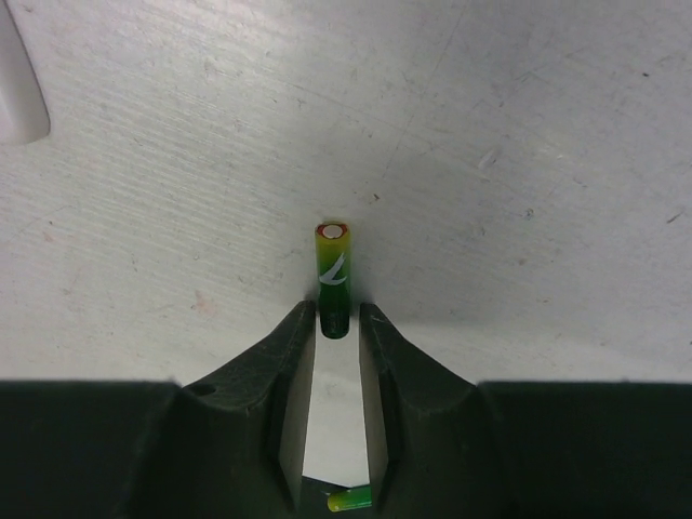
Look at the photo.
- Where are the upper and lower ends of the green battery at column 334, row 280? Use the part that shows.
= column 332, row 222 and column 336, row 339
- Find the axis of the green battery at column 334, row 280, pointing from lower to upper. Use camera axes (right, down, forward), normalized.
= x=0.00, y=-0.77, z=-0.63
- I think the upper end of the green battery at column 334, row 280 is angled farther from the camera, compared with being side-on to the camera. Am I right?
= No.
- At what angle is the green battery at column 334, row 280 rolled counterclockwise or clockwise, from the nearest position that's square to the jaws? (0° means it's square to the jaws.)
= 1° counterclockwise.
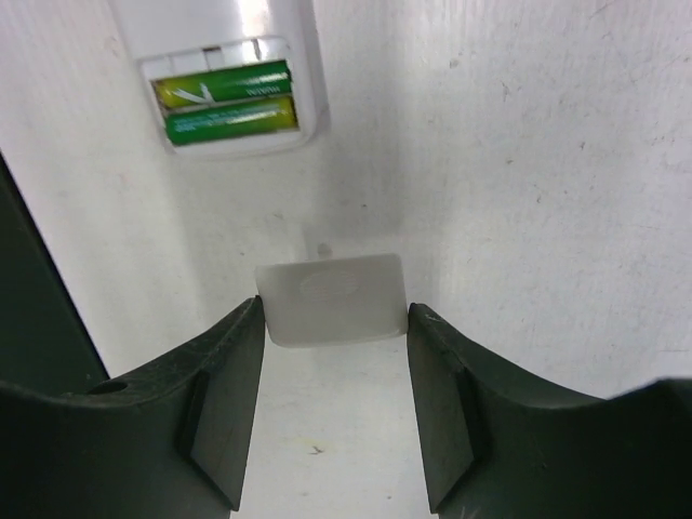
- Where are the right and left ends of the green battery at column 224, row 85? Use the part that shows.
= column 290, row 76 and column 156, row 95
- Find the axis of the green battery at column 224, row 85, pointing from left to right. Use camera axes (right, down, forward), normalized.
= x=0.99, y=-0.08, z=-0.11
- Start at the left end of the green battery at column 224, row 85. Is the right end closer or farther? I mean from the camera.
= Closer.
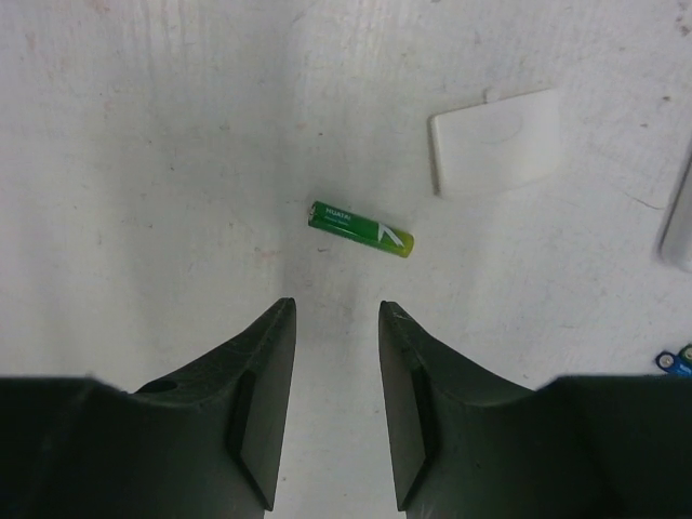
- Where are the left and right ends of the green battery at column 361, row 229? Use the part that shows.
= column 310, row 212 and column 412, row 247
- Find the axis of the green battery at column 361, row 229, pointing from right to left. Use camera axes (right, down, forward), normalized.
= x=-0.92, y=-0.29, z=-0.28
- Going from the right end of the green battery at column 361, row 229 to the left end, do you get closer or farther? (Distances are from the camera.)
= Closer.
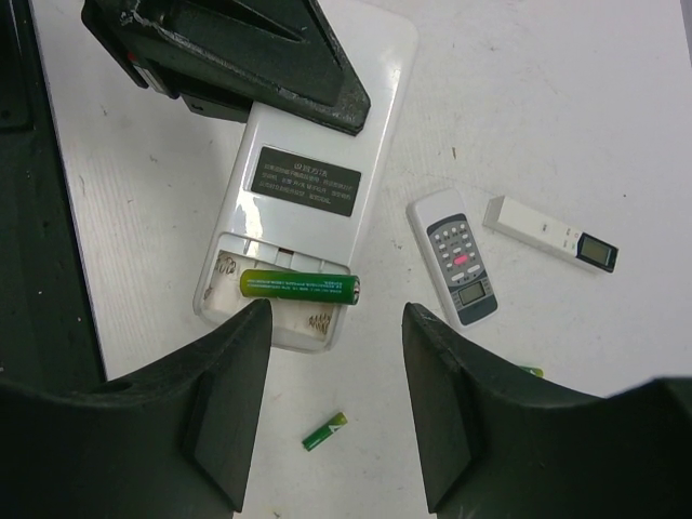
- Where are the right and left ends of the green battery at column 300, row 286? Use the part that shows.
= column 359, row 291 and column 240, row 281
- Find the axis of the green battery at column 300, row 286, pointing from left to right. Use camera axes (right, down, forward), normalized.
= x=0.98, y=0.06, z=-0.21
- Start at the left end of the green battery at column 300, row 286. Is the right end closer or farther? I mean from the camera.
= Closer.
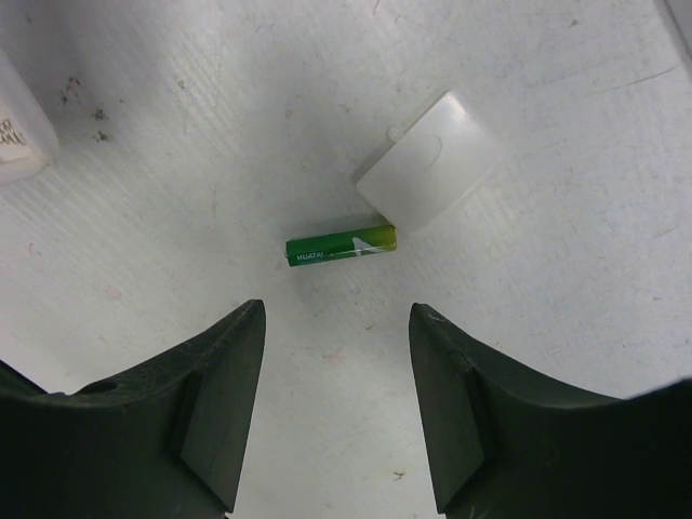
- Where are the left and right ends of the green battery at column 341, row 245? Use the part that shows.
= column 285, row 254 and column 396, row 237
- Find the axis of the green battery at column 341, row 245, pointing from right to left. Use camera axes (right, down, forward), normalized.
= x=-0.99, y=0.15, z=0.02
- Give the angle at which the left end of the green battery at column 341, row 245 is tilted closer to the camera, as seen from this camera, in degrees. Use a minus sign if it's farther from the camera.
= -1
